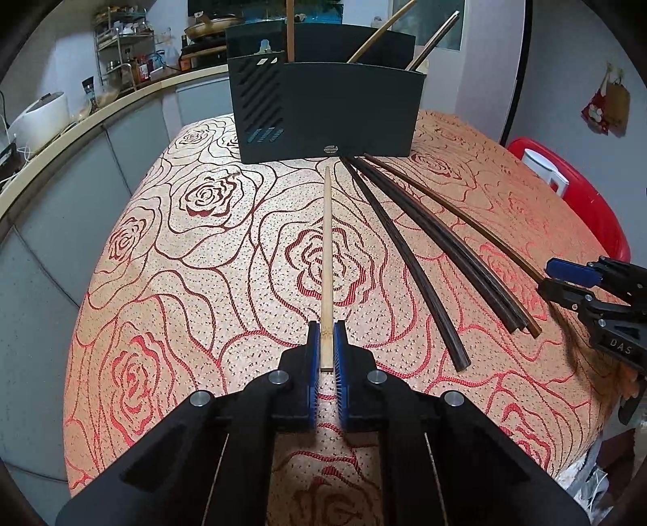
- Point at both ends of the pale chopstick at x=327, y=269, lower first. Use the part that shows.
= x=326, y=372 and x=327, y=165
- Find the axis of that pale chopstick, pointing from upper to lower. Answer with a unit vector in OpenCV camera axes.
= (-0.01, 0.74, -0.67)
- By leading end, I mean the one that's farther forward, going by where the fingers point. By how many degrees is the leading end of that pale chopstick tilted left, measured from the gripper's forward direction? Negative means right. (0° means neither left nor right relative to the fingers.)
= -1
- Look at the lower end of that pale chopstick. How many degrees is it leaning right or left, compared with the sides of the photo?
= 0 degrees
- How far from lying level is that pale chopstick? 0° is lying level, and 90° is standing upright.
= 1 degree
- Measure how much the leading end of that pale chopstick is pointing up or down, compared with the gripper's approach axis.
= up by 34 degrees
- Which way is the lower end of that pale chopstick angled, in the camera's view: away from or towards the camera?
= towards the camera
